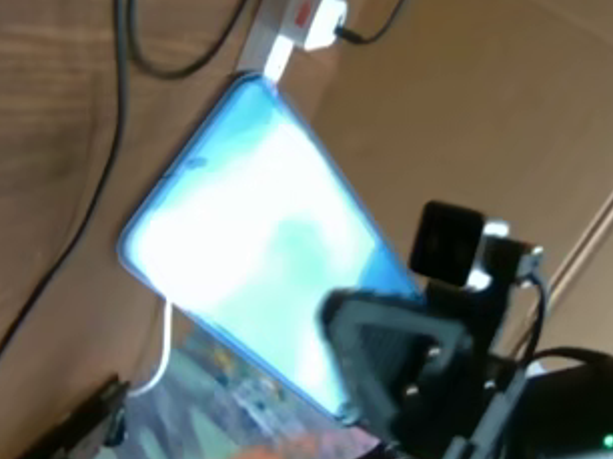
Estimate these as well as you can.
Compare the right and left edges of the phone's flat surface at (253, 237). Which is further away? Right.
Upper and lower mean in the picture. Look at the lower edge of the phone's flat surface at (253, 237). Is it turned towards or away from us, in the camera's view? Away.
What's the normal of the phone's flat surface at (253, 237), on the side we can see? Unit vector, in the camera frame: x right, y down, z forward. [0.66, 0.24, -0.71]
